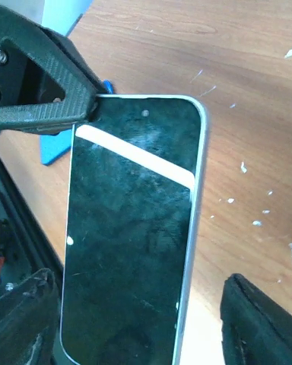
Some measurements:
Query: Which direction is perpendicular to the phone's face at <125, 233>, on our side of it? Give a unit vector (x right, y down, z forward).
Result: (-0.51, 0.05, -0.86)
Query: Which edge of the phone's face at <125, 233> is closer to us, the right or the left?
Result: Right.
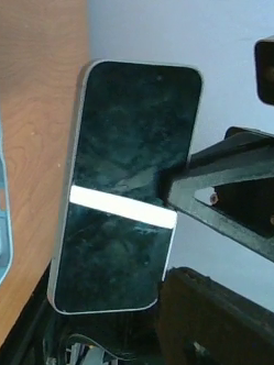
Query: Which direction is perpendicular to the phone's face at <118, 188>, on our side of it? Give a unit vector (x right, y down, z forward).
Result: (0.50, 0.27, -0.82)
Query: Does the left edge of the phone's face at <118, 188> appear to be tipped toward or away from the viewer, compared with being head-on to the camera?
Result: Toward.
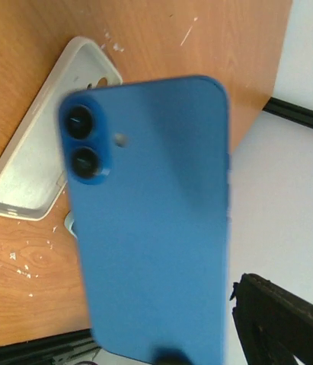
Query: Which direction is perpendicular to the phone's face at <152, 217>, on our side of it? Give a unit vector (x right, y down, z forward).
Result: (-0.19, 0.38, -0.90)
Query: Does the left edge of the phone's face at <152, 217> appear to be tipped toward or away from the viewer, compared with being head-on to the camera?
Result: Away.
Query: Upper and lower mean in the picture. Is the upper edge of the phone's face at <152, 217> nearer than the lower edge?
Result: Yes.
